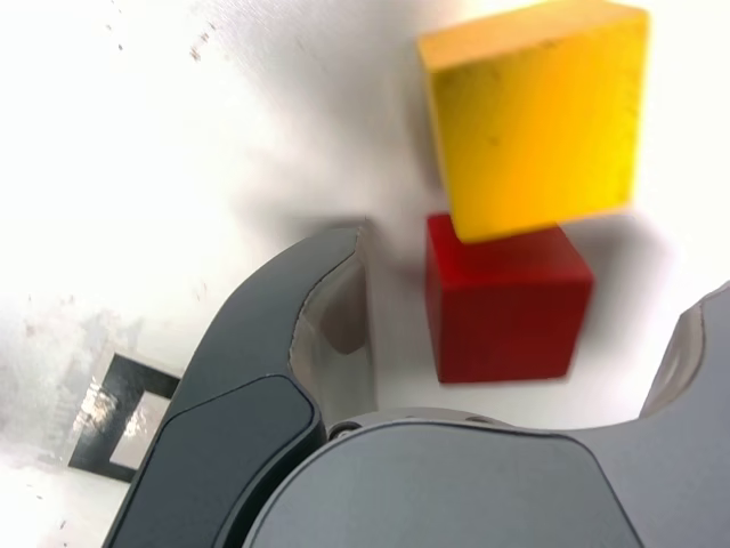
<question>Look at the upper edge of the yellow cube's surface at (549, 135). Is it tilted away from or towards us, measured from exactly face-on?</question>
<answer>towards us</answer>
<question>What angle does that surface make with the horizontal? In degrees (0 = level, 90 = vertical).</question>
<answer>2°</answer>
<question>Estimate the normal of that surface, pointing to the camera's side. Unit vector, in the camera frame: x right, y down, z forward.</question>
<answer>x=-0.02, y=0.57, z=-0.82</answer>
